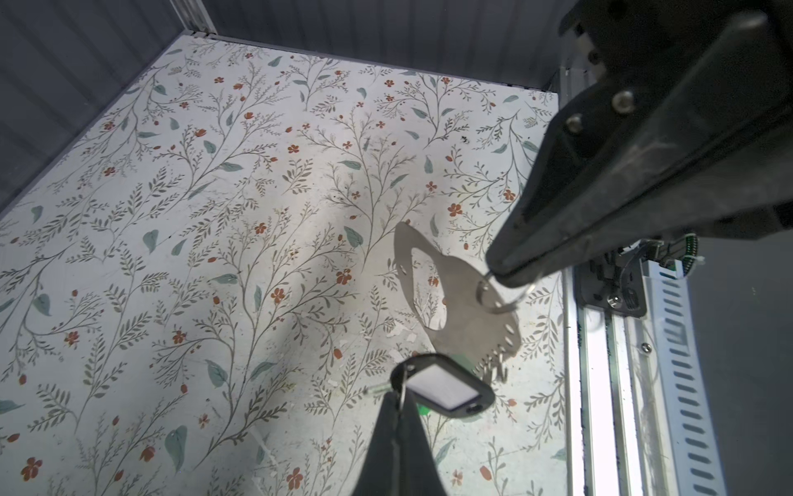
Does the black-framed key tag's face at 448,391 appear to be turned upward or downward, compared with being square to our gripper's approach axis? downward
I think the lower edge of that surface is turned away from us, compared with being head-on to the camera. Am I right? yes
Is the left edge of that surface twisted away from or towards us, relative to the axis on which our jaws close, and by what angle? 2 deg towards us
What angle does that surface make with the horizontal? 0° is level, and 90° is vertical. 62 deg
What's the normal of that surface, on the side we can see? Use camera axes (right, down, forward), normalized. x=0.05, y=0.57, z=-0.82
